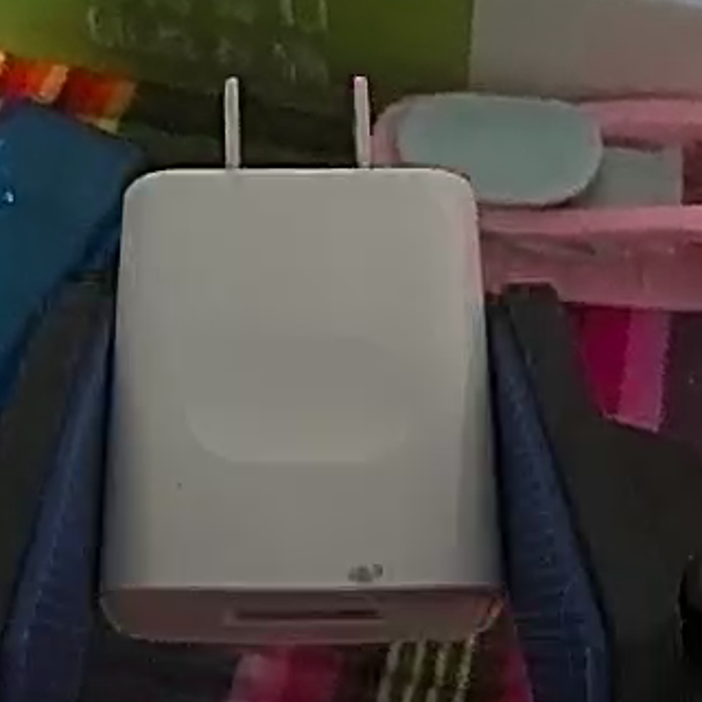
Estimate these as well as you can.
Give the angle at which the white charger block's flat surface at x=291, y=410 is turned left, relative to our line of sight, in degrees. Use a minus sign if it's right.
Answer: 4
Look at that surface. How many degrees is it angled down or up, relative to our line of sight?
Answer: Up by 20°
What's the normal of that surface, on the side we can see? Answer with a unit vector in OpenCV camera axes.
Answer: x=-0.02, y=-0.39, z=-0.92
